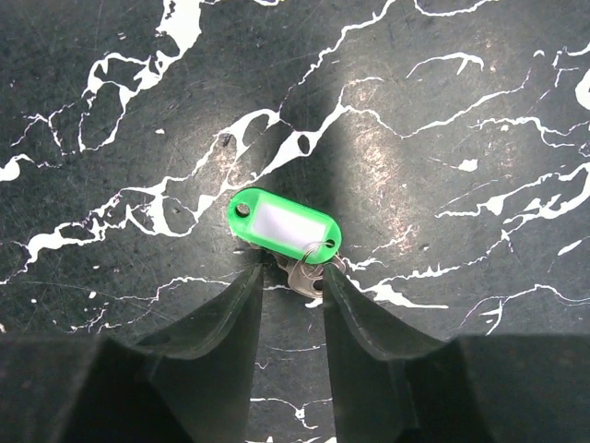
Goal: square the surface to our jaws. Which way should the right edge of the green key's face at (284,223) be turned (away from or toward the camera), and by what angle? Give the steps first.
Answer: Normal (right, down, forward): x=-0.05, y=0.26, z=-0.97
Line between the fingertips: x=1.00, y=0.00, z=0.00
Result: Turn it 3° away from the camera.
